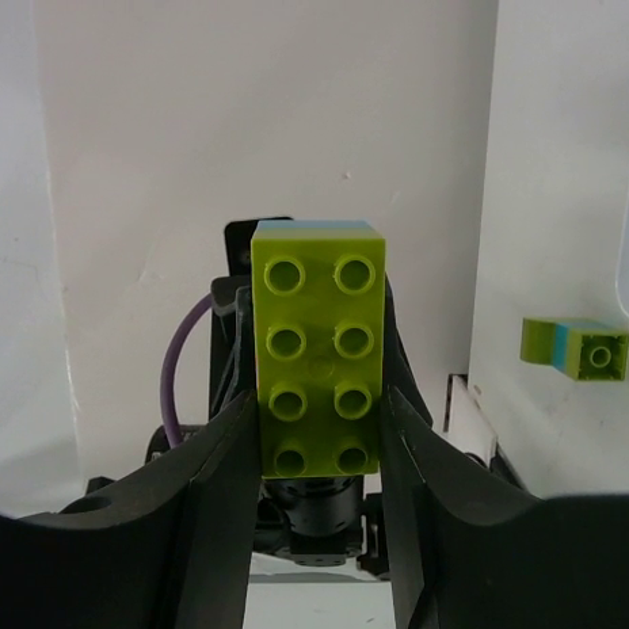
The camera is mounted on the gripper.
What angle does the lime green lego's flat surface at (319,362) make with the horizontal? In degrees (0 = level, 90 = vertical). 88°.
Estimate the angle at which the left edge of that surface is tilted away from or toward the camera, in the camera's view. Toward by 1°.
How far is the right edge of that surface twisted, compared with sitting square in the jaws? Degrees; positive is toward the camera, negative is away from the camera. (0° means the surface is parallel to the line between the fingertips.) -3
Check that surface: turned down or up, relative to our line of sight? Down.
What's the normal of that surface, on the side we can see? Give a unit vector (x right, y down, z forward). [0.01, 0.26, -0.97]
